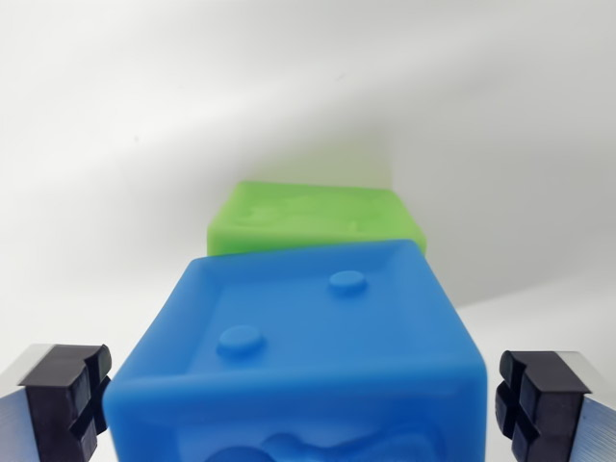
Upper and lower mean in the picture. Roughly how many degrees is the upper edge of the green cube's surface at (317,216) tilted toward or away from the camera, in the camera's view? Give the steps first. Normal (right, down, forward): [0.04, -0.96, -0.29]
Result: Away from the camera by 75 deg
